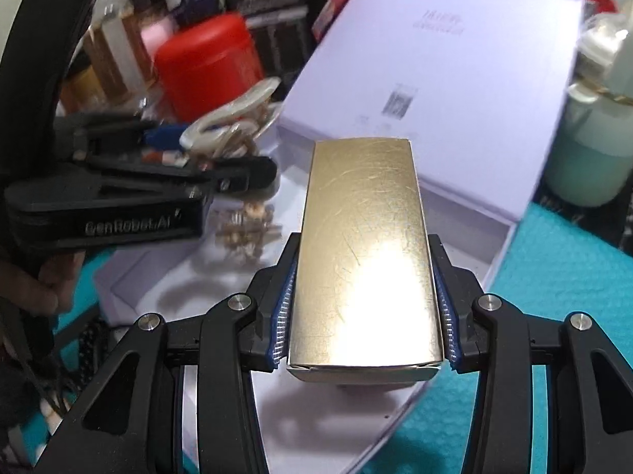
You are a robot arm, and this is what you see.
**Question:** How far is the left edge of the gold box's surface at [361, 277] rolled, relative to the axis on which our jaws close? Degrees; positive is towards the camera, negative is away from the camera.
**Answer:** -3

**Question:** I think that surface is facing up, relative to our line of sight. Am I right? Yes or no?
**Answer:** Yes

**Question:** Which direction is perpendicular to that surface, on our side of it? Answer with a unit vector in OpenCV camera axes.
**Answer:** x=-0.17, y=-0.56, z=-0.81

